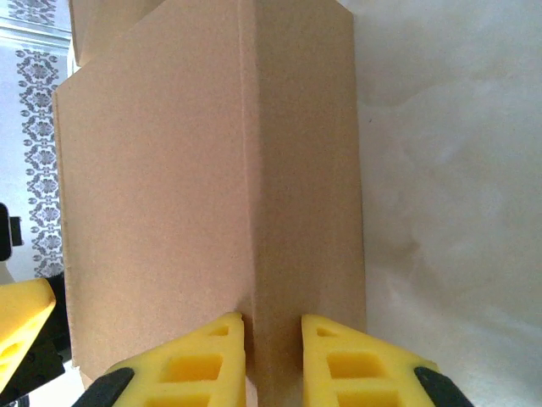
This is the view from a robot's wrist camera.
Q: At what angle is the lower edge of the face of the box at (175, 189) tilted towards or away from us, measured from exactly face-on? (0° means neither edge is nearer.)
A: away from us by 5 degrees
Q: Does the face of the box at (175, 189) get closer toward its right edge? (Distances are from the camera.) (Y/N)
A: Y
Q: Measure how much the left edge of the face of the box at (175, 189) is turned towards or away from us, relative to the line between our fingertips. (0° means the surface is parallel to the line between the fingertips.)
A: away from us by 42 degrees
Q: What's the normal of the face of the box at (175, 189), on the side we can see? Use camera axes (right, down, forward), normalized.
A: x=-0.67, y=0.07, z=-0.74
